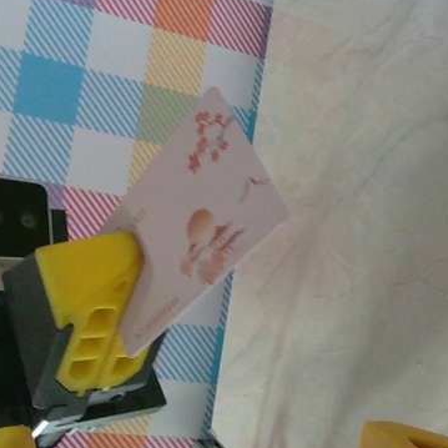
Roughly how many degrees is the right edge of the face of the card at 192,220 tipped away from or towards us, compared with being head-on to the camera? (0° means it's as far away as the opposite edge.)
Towards by 46°
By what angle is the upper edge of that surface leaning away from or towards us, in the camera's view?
Away by 7°
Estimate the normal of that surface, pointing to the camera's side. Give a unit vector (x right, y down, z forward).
x=-0.67, y=-0.09, z=-0.73
